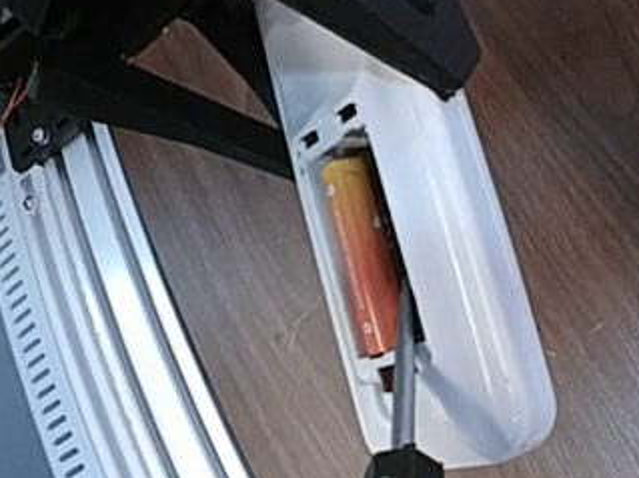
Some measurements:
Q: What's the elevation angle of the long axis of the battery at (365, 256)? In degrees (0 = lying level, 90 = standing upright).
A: 6°
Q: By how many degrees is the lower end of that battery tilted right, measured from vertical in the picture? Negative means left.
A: 10
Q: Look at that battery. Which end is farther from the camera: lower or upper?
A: the upper end
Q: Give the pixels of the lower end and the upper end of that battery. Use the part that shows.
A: (383, 355) and (347, 156)
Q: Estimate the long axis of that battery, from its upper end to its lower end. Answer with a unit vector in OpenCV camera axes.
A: [0.17, 0.97, -0.19]
